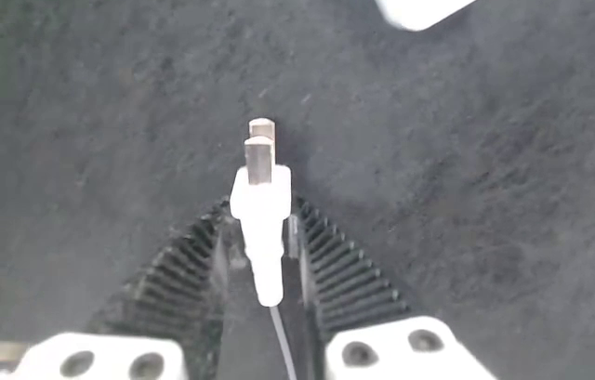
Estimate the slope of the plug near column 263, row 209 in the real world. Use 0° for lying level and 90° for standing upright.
3 deg
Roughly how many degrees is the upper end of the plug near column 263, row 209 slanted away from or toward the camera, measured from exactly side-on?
toward by 28 deg
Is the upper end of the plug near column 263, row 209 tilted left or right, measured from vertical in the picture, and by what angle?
left by 3 deg
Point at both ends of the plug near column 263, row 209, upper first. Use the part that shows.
column 259, row 118 and column 268, row 307
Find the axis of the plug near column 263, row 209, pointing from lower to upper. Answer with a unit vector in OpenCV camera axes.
x=-0.02, y=-0.91, z=-0.42
